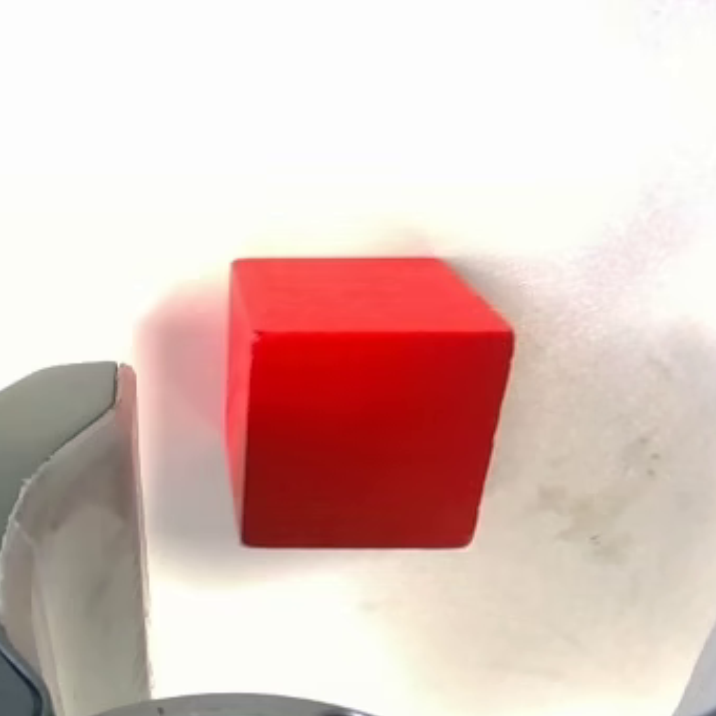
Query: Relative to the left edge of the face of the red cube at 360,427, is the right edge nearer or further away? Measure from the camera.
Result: Further away
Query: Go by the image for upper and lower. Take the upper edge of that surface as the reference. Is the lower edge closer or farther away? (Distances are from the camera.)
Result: Farther away
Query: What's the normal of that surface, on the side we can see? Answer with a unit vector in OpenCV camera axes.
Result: x=0.22, y=0.37, z=-0.90
